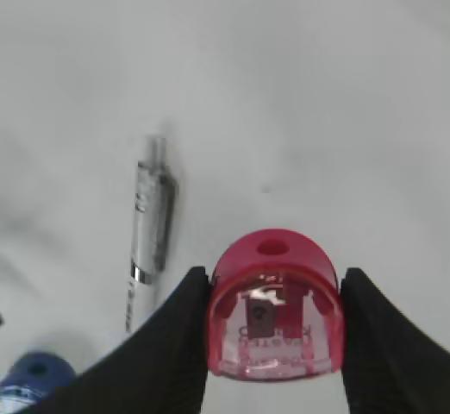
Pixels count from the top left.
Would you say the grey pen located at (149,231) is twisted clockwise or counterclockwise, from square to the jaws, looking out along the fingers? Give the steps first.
Ends: upper (159,136); lower (139,333)
Axis, lower to upper (right, down, forward): [0.14, -0.93, -0.33]
Fingers: [0.08, -0.45, 0.89]
Result: Clockwise.

